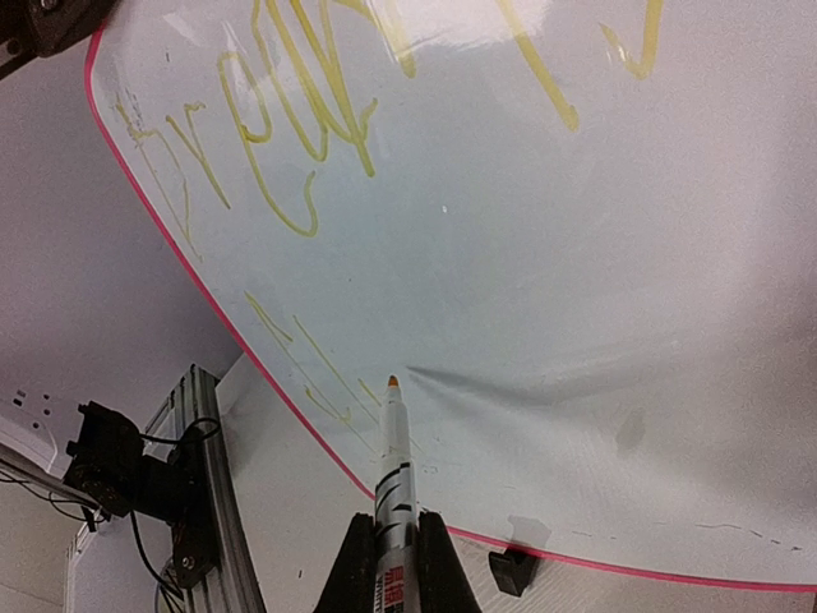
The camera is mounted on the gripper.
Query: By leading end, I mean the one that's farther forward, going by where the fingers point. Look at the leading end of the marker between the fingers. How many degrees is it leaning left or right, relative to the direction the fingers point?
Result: left by 1°
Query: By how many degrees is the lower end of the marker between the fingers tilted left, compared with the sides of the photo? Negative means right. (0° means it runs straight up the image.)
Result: -2
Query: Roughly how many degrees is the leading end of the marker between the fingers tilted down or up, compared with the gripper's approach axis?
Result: 0°
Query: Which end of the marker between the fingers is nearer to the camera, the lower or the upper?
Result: the lower end
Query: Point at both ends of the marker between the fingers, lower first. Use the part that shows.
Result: column 400, row 612 and column 393, row 376
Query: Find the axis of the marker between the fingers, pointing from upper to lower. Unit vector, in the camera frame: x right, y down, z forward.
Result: (0.04, 0.44, -0.90)
